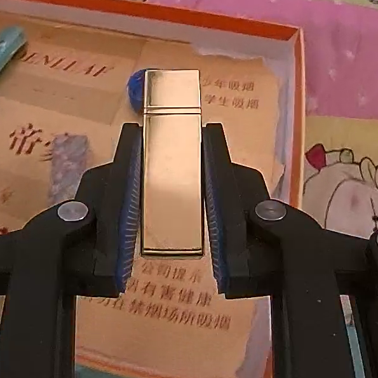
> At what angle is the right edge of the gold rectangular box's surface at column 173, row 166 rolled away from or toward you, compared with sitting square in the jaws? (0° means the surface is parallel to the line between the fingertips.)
Toward me by 2 degrees.
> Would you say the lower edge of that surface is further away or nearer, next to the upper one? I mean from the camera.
Nearer.
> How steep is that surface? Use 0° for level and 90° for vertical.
11 degrees.
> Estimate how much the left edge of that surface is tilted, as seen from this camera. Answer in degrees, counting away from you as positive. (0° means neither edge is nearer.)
2
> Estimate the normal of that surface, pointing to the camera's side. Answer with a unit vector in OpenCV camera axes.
(0.00, -0.23, -0.97)
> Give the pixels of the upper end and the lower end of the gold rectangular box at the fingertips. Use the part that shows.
column 171, row 69 and column 174, row 259
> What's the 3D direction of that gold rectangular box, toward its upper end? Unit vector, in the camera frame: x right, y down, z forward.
(-0.03, -0.97, 0.23)
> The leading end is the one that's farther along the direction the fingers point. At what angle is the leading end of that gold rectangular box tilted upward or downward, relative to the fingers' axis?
Upward by 39 degrees.
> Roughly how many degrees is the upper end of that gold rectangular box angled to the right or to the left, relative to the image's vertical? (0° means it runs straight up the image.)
To the left by 1 degree.
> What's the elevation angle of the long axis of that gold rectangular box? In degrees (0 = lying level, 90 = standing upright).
10 degrees.
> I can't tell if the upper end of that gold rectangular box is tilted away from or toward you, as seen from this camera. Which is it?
Away from me.
